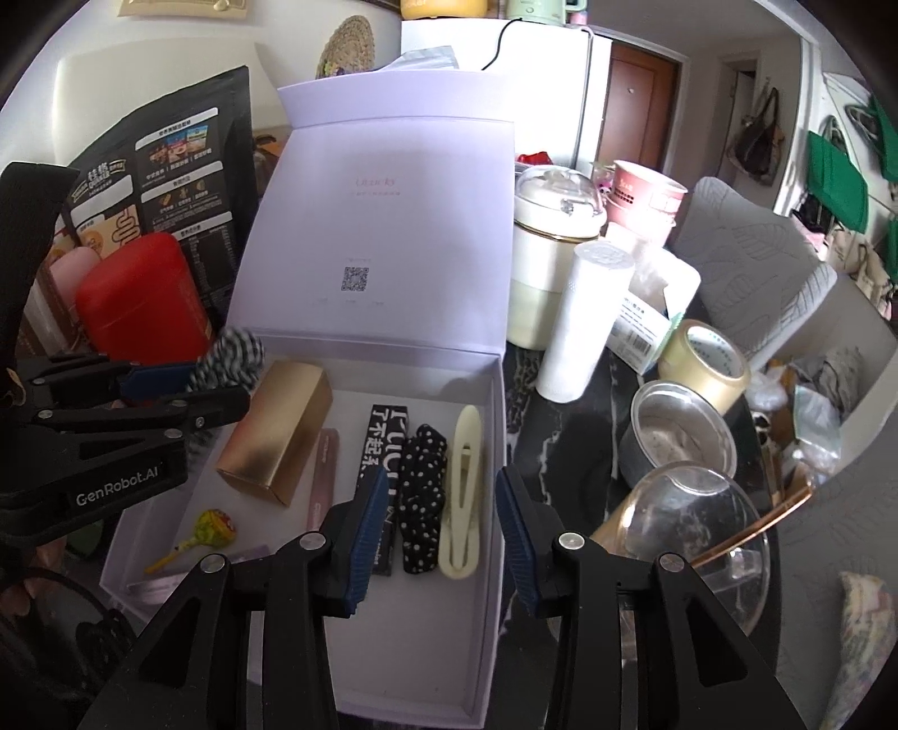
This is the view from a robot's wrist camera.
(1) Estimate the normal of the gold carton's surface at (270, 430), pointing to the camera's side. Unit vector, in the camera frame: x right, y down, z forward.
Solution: (0.10, -0.70, -0.71)
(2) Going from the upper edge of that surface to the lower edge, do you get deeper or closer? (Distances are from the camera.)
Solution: Closer
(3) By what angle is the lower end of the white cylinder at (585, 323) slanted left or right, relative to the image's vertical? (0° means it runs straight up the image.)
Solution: Left by 20 degrees
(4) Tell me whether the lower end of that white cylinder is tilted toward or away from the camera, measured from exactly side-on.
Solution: Away from the camera
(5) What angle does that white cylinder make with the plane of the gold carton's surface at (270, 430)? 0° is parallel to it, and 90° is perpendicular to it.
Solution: 87 degrees
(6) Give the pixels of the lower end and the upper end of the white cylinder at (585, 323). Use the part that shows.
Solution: (553, 402) and (612, 243)
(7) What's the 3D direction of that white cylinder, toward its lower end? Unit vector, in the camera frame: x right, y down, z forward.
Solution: (-0.05, 0.72, 0.70)
